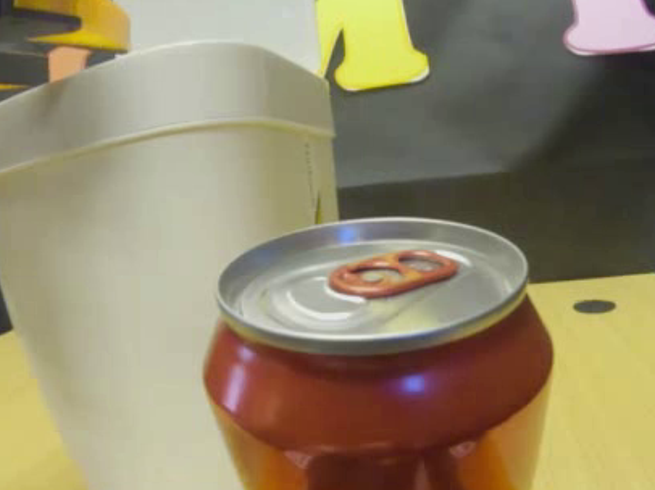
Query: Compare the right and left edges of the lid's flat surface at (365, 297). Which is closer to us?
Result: right
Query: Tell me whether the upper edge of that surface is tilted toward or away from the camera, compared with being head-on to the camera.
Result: away
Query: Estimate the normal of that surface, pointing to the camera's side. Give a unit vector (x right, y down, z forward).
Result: x=-0.12, y=-0.92, z=-0.38
